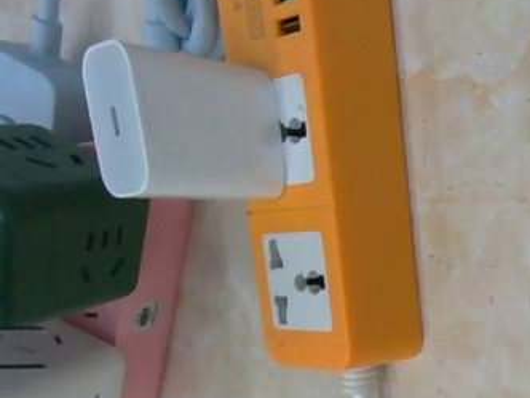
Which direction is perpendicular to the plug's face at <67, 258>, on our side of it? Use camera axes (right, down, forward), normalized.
x=0.76, y=0.39, z=-0.52
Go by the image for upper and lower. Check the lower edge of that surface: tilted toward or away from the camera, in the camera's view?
away
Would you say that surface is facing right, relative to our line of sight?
yes
